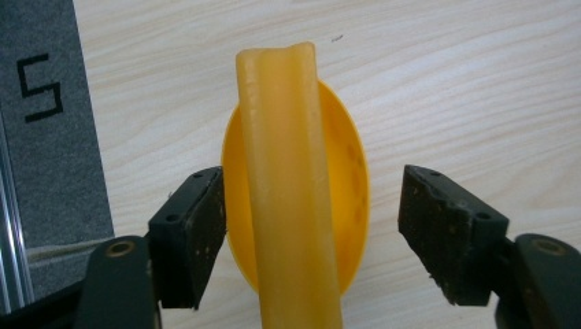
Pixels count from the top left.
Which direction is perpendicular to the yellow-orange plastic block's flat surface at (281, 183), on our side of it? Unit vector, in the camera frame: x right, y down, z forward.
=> x=-0.03, y=-0.04, z=-1.00
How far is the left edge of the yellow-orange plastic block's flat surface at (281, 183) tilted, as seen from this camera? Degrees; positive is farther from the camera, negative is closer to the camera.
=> 3
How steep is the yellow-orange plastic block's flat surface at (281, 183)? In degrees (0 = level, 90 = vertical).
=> 4°
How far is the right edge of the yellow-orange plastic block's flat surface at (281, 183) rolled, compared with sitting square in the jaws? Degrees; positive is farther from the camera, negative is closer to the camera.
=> -2
